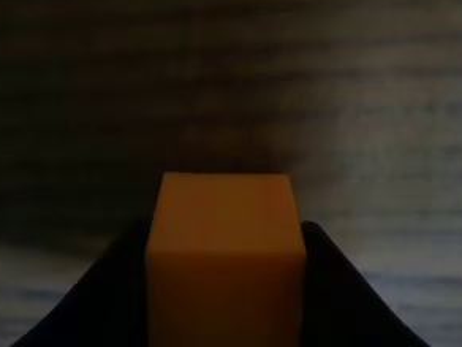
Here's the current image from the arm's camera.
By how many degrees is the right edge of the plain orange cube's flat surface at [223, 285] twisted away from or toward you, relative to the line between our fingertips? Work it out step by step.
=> Normal (right, down, forward): [0.04, 0.34, -0.94]
Line between the fingertips: [1.00, 0.03, 0.01]
Result: 2° away
